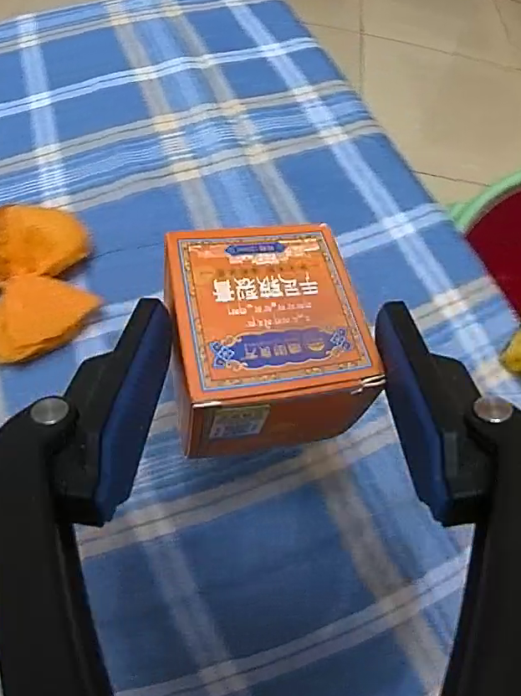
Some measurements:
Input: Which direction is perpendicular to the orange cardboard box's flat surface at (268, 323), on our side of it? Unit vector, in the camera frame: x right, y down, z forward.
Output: (0.14, -0.43, -0.89)
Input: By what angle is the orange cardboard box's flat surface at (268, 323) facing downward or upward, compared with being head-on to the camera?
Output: Upward by 28 degrees
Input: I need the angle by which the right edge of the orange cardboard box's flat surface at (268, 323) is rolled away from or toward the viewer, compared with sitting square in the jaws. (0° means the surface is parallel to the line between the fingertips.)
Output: Away from the viewer by 9 degrees
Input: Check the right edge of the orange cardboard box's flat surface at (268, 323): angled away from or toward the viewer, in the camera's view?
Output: Away from the viewer
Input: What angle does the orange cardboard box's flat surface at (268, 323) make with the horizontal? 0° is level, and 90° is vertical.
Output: 6 degrees
